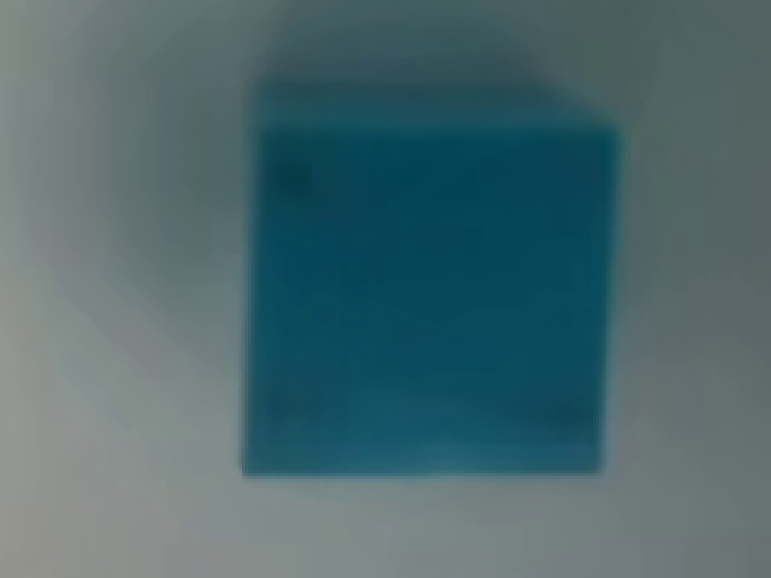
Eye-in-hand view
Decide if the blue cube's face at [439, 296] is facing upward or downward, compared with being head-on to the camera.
Down.
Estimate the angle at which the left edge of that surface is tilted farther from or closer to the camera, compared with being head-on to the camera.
Closer by 7°.
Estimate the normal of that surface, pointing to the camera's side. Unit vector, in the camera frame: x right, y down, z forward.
(0.10, 0.18, -0.98)
